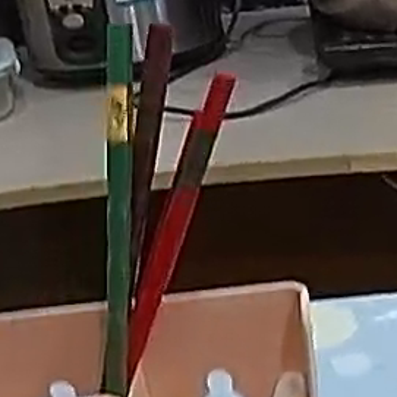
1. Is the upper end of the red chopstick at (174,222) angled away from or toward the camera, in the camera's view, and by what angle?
4° toward
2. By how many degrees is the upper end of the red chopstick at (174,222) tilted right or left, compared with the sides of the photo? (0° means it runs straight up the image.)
18° right
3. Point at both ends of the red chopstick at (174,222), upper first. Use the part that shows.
(223,72) and (124,374)
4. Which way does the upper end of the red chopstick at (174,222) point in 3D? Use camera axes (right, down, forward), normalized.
(0.31, -0.95, -0.04)
